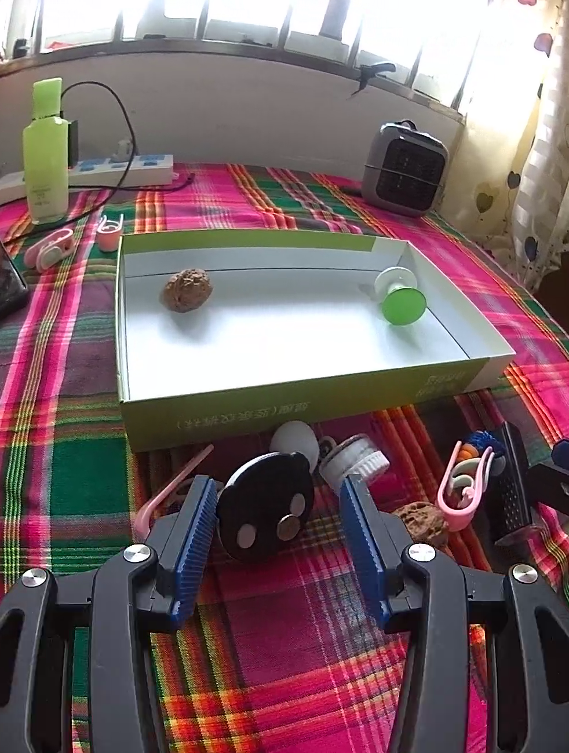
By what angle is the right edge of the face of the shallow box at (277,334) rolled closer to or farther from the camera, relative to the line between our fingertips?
10 degrees farther
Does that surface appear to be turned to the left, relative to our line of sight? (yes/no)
no
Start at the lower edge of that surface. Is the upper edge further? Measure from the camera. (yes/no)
yes
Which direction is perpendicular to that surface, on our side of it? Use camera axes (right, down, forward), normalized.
(0.21, -0.66, -0.73)
